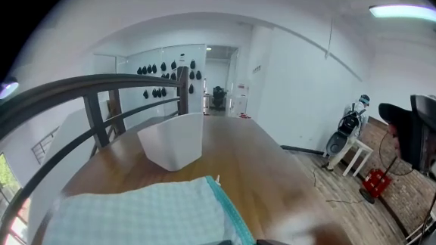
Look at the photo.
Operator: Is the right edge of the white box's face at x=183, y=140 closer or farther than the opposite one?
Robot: farther
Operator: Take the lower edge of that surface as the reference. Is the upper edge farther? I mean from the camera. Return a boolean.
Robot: false
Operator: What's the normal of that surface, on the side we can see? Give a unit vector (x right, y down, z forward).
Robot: (0.79, 0.21, -0.58)
